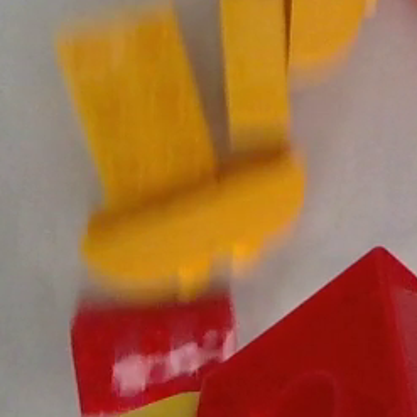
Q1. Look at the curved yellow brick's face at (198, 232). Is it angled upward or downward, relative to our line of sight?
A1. Down.

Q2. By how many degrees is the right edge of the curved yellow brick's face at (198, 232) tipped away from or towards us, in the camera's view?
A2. 0°.

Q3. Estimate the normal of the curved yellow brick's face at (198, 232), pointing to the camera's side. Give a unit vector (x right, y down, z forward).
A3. [0.02, 0.25, -0.97]

